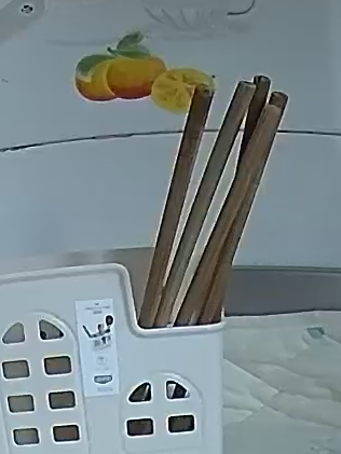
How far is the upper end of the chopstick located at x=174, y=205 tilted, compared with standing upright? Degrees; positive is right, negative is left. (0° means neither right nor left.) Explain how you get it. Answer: Ends: upper x=205, y=86; lower x=144, y=326
Axis, lower to upper (right, down, forward): [0.18, -0.77, -0.61]
Up: [-0.06, -1.00, -0.08]
Result: 16
